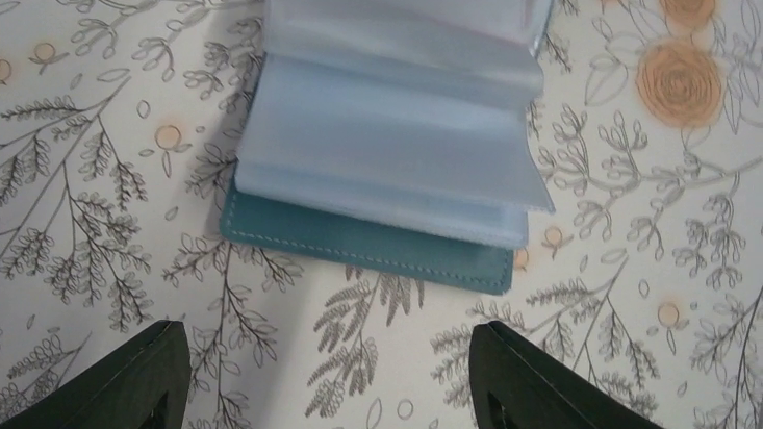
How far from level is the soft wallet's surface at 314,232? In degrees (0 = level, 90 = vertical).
16 deg
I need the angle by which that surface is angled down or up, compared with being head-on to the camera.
down by 13 deg
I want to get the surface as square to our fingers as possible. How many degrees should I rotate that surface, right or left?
turn it left by 2 deg
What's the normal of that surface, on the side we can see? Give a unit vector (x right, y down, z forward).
[0.13, 0.18, -0.97]
